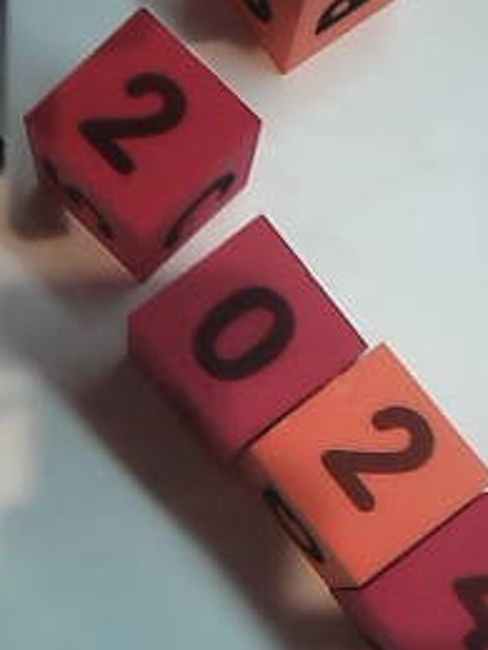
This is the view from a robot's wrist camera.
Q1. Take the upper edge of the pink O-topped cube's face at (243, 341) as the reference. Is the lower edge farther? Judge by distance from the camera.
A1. no

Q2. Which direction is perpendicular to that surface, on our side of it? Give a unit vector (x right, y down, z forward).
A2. [0.10, -0.23, -0.97]

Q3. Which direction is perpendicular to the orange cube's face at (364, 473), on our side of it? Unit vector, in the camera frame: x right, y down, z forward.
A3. [0.10, -0.24, -0.97]

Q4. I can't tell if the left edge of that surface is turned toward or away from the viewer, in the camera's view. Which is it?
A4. toward the viewer

